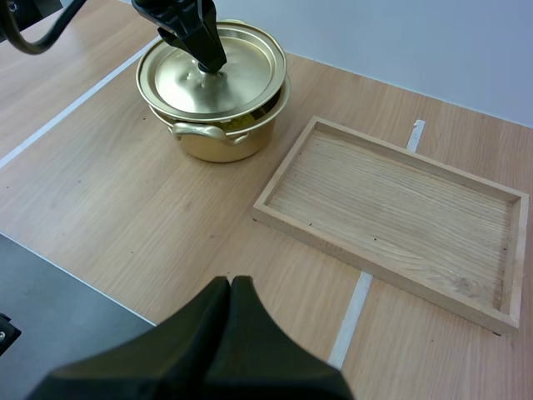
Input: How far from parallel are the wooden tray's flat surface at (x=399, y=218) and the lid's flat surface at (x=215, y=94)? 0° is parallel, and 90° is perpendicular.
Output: 4 degrees
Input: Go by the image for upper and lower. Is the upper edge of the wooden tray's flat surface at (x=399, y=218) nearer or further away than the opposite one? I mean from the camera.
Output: further away
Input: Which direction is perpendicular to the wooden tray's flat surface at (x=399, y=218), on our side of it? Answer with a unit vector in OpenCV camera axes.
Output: [0.01, -0.55, -0.84]
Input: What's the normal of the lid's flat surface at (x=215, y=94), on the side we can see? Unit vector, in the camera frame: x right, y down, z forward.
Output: [0.03, -0.50, -0.87]
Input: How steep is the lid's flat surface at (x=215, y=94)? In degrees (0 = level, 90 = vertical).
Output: 4 degrees
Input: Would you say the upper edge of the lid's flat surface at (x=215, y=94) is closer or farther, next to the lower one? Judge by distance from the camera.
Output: farther
